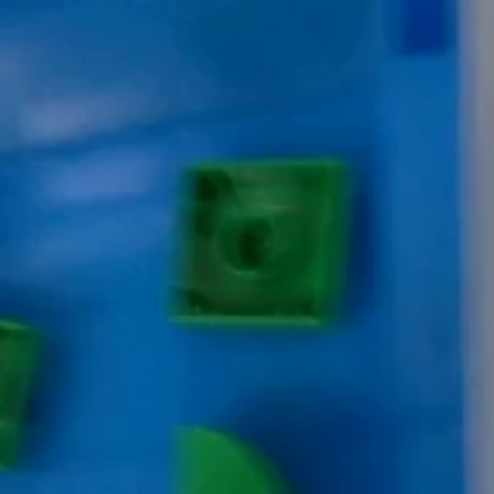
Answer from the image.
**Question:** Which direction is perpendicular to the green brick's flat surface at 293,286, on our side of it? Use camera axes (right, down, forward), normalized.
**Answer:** (-0.25, -0.15, -0.96)

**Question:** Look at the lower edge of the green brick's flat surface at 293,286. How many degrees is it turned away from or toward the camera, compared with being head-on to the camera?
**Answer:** toward by 7°

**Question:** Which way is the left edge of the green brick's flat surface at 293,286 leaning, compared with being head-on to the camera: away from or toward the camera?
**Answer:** away

